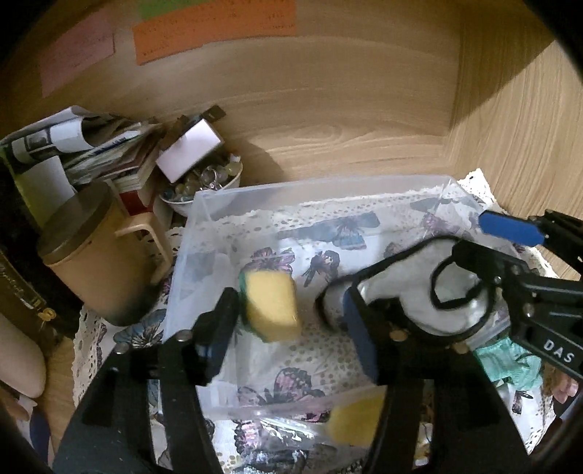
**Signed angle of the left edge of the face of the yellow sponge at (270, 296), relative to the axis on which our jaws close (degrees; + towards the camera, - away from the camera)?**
1

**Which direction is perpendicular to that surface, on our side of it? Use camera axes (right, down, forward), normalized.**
[0.04, -0.39, -0.92]

